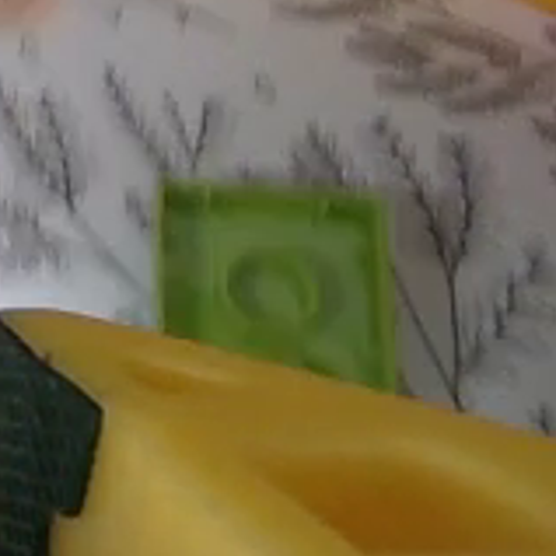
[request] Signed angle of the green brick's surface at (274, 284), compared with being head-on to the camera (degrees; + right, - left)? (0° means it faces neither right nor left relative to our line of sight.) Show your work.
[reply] Normal (right, down, forward): x=0.05, y=-0.16, z=-0.99
Result: 3
